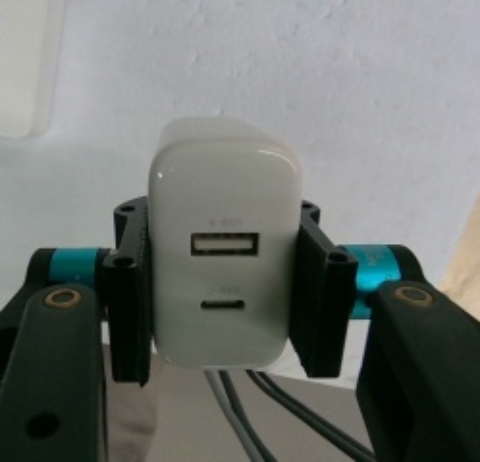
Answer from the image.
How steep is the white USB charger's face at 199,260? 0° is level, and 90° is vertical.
3 deg
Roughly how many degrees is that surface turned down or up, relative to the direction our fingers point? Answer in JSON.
{"direction": "none", "degrees": 0}
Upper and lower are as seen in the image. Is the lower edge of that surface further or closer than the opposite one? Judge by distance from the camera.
Further
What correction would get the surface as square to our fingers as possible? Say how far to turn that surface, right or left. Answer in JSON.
{"turn": "left", "degrees": 1}
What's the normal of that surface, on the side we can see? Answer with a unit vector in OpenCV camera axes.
x=0.17, y=0.32, z=-0.93
